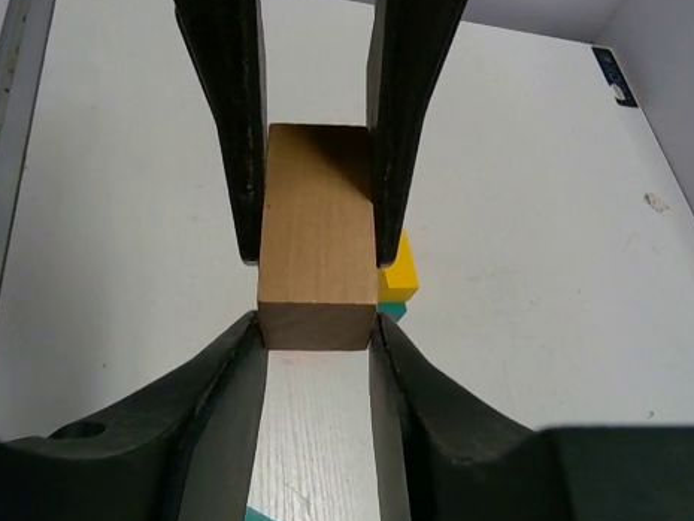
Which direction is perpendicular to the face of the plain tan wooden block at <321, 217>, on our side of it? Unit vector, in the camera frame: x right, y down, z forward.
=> [0.09, -0.49, -0.87]
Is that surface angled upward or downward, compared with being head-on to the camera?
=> up
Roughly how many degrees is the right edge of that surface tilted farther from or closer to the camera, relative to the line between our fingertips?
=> farther by 4 degrees
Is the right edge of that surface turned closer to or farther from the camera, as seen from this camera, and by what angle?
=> farther by 4 degrees
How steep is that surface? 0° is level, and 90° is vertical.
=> 12 degrees
